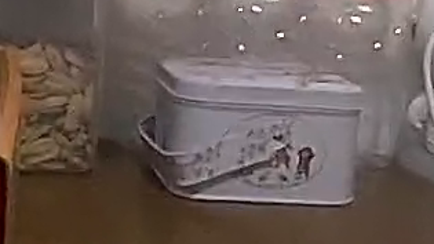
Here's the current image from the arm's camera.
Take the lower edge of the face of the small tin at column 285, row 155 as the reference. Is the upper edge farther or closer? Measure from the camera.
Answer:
closer
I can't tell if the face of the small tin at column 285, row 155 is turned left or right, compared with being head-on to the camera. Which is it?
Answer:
right
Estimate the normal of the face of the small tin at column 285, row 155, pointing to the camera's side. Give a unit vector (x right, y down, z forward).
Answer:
x=0.29, y=0.16, z=-0.94
